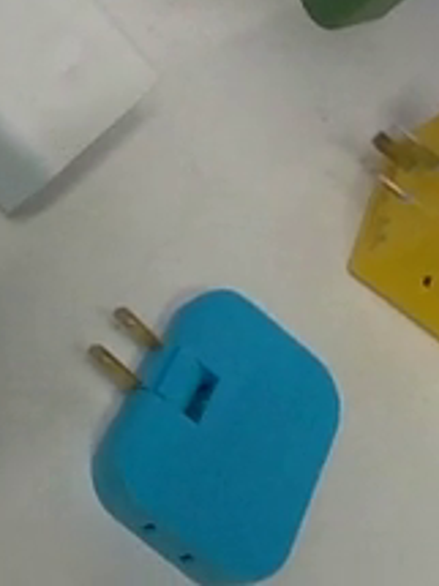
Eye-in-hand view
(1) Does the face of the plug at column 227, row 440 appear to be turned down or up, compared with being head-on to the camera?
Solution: up
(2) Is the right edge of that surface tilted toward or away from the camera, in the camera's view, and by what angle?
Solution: away by 33°
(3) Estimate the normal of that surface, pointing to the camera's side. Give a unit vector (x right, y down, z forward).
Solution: [0.53, -0.28, -0.80]
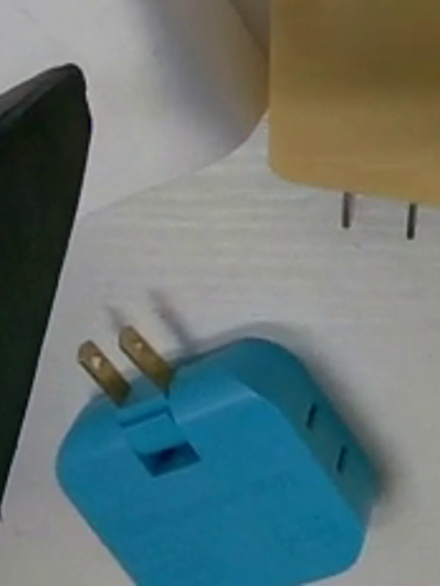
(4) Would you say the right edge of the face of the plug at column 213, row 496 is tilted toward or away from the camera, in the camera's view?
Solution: toward
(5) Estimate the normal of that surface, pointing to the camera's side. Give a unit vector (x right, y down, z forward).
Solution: [-0.31, 0.59, -0.75]
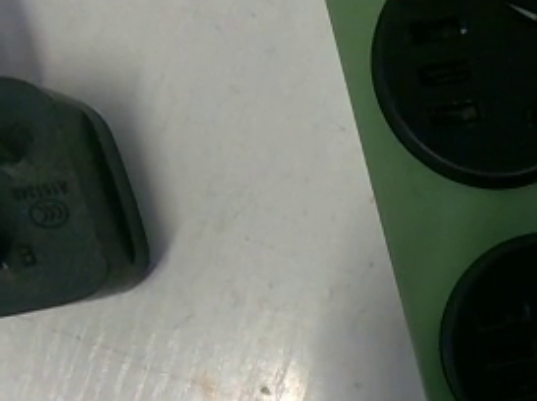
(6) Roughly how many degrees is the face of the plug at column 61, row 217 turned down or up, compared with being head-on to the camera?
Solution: up by 3°
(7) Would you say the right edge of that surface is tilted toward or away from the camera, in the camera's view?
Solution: toward
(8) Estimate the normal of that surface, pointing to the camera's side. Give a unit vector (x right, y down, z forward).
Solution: [-0.07, -0.08, -0.99]
